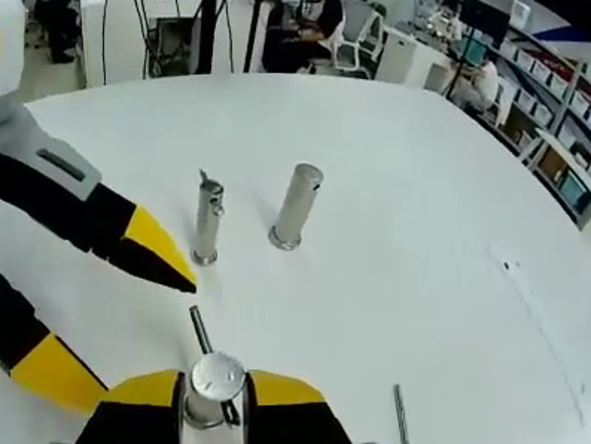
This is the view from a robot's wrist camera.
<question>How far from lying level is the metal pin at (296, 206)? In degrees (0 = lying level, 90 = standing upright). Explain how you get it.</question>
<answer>Ends: upper (312, 166); lower (279, 247)
Axis, lower to upper (right, down, forward): [0.30, -0.70, -0.64]
Up: [0.28, -0.69, -0.66]
Result: 88°.</answer>
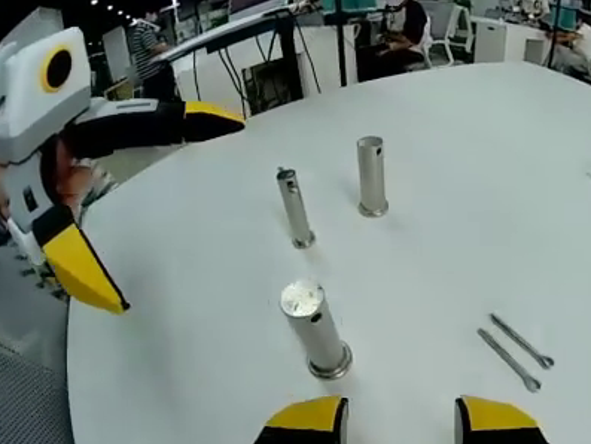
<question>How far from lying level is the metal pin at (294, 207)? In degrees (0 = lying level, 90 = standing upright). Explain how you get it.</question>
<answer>Ends: upper (284, 166); lower (305, 248)
Axis, lower to upper (right, down, forward): [-0.21, -0.75, -0.63]
Up: [-0.22, -0.76, -0.62]
Result: 89°.</answer>
